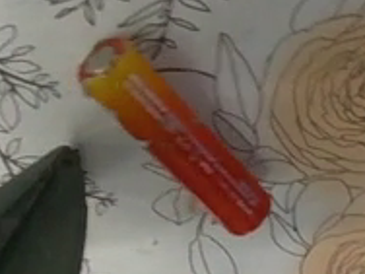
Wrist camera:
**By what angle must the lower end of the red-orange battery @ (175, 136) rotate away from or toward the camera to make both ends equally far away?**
Turn it toward the camera by 26 deg

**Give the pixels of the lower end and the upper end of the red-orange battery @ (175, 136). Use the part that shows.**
(259, 224) and (91, 49)

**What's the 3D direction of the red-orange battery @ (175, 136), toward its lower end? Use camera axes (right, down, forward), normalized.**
x=0.62, y=0.65, z=0.44

